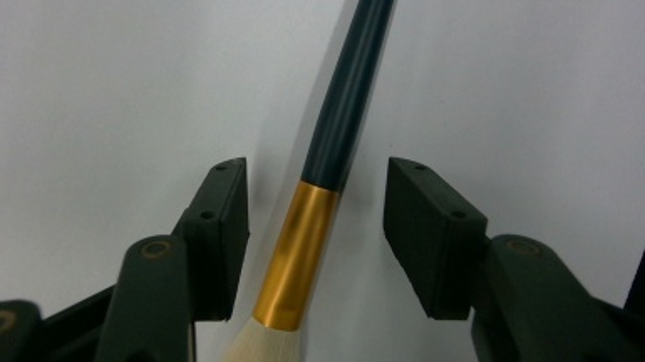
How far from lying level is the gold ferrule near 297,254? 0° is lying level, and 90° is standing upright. 2 degrees.
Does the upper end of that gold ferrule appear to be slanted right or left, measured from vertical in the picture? Right.
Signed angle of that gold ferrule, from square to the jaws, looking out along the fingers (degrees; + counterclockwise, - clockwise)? -19
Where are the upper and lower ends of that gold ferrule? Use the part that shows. 319,186 and 272,328
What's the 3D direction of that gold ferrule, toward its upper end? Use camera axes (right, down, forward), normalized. [0.31, -0.95, -0.06]
